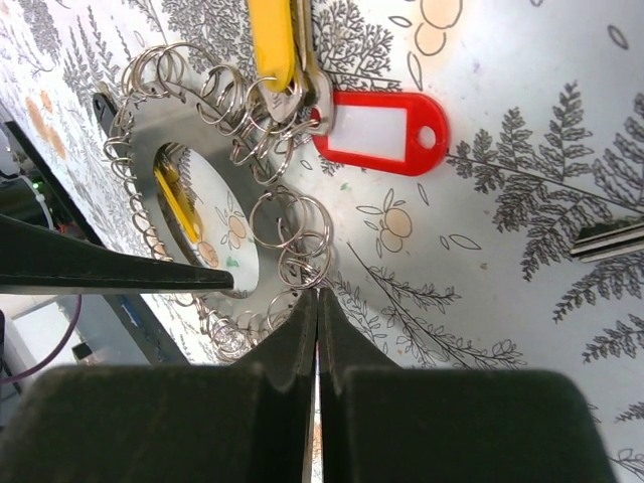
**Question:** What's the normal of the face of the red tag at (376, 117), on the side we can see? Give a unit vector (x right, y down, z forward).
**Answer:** x=-0.67, y=0.43, z=-0.61

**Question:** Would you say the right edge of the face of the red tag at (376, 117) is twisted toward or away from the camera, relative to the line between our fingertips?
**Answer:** Toward

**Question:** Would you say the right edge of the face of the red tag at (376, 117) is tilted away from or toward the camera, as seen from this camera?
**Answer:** Toward

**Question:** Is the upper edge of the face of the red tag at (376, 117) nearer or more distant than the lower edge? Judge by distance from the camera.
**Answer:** Nearer

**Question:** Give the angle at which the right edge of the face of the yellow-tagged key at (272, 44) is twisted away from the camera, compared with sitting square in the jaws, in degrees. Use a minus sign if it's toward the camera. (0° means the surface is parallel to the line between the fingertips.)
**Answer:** -45

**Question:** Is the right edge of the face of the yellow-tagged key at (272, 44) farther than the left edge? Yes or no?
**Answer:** No

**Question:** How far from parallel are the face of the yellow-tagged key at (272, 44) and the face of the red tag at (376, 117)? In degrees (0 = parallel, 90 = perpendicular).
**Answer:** 6 degrees

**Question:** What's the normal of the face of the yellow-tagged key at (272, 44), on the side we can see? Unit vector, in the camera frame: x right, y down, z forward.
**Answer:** x=-0.71, y=0.33, z=-0.62

